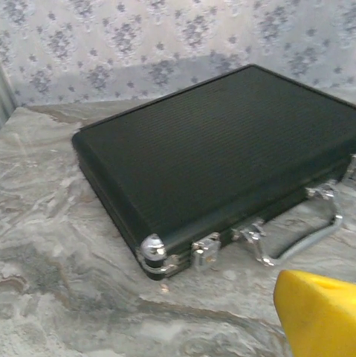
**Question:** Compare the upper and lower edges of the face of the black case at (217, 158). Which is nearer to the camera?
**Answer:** the lower edge

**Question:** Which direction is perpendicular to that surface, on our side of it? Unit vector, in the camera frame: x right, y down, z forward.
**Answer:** [0.00, -0.71, -0.71]

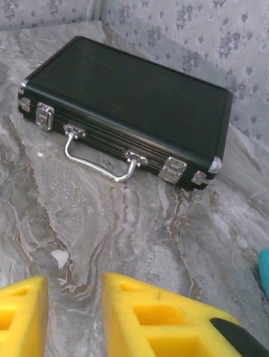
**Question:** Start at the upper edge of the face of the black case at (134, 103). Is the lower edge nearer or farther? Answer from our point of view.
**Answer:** nearer

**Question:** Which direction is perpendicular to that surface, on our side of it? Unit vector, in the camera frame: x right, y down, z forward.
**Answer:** [0.28, -0.62, -0.73]

